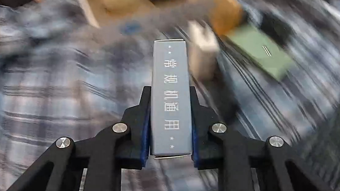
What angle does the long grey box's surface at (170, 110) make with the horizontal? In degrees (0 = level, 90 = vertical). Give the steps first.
Normal (right, down, forward): [-0.01, -0.43, -0.90]
Up: [0.03, -0.57, -0.82]
Result: 9°

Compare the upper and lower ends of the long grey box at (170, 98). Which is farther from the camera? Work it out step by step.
Ends: upper (170, 39); lower (171, 157)
Axis, lower to upper (right, down, forward): [-0.01, -0.91, 0.42]
Result: upper

